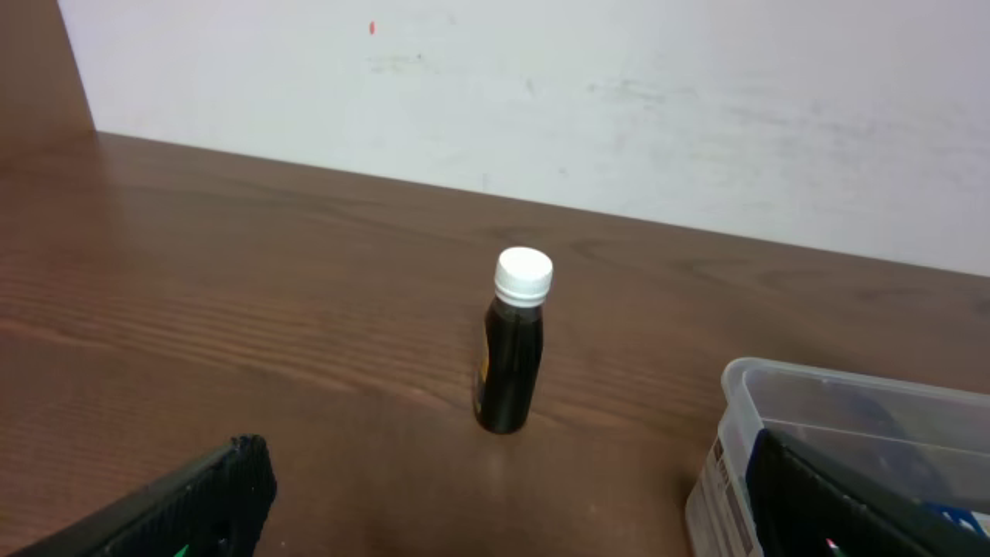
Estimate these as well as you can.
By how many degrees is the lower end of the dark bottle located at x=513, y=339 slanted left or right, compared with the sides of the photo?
left by 8 degrees
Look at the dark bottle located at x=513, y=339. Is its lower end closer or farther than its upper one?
farther
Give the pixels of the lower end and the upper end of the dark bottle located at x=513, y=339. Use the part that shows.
x=499, y=433 and x=526, y=248
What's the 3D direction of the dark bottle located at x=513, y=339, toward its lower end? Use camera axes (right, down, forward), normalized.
(-0.10, 0.89, 0.44)
